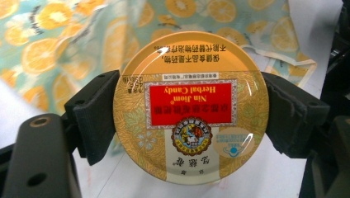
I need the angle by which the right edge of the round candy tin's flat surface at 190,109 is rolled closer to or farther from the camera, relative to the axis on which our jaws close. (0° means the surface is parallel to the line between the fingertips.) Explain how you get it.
Normal (right, down, forward): x=0.03, y=0.06, z=-1.00
Line between the fingertips: x=1.00, y=0.00, z=0.00
Result: Farther from the camera by 2°

